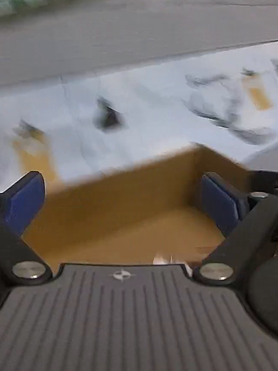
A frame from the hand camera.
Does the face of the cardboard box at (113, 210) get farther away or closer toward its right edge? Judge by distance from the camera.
Farther away
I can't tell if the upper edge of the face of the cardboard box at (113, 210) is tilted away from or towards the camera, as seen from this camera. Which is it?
Towards
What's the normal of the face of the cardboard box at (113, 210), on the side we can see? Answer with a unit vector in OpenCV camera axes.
[0.52, 0.49, -0.69]
